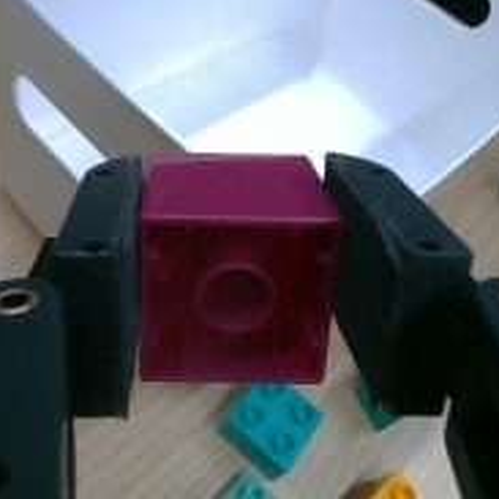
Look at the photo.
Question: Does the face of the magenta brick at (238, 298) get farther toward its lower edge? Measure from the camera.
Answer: yes

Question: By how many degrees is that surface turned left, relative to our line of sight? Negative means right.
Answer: -5

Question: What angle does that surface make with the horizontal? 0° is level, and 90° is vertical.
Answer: 56 degrees

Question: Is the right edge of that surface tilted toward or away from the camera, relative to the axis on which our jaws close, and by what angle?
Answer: 1 degree toward

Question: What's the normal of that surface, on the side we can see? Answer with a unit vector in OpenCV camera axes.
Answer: [0.10, 0.41, -0.91]

